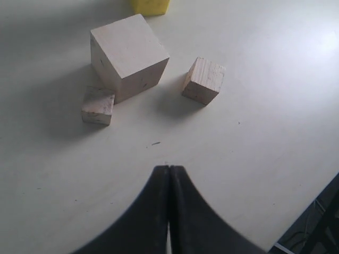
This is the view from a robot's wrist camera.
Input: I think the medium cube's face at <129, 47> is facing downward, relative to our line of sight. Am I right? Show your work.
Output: Normal (right, down, forward): (0.25, -0.31, -0.92)
Result: no
